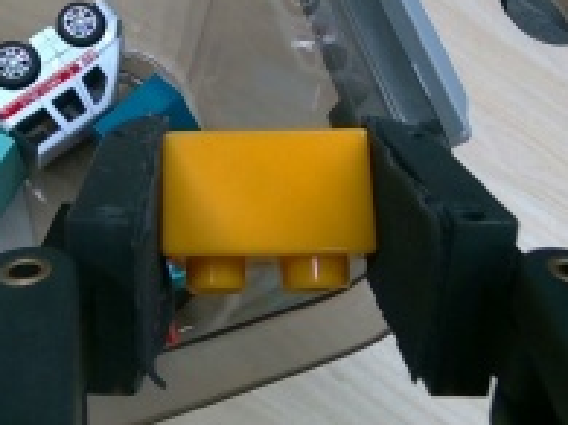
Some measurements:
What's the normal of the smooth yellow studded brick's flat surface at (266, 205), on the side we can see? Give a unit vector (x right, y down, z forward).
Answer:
x=0.10, y=-0.12, z=-0.99
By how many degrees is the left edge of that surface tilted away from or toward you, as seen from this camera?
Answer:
4 deg toward
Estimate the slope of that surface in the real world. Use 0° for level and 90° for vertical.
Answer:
13 deg
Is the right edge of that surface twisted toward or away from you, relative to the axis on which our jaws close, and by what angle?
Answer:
1 deg toward
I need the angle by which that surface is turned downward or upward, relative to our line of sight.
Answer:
8 deg up
